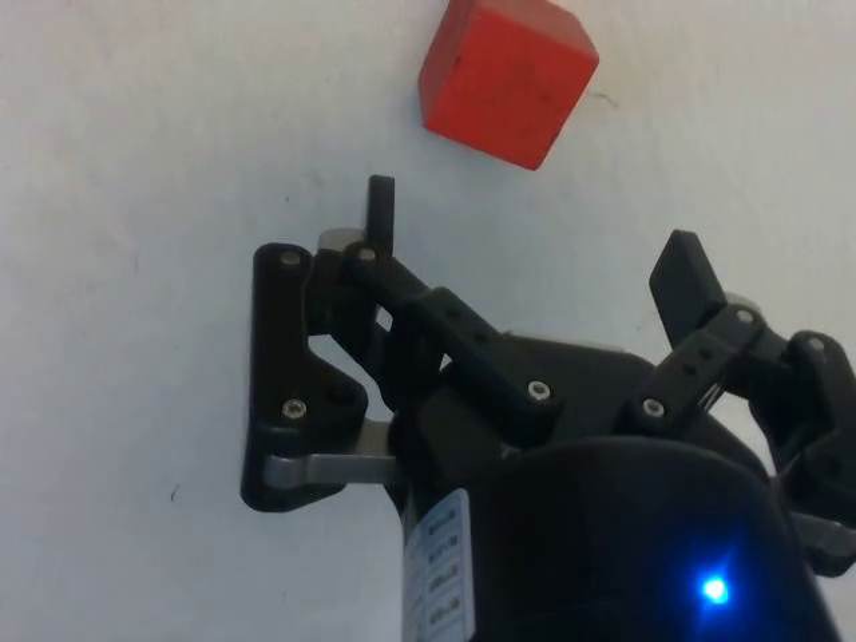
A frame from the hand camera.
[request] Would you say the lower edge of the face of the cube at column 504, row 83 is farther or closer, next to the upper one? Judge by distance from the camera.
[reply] farther
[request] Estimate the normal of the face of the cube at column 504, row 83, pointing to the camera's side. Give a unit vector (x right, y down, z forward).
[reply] x=0.06, y=0.62, z=-0.78
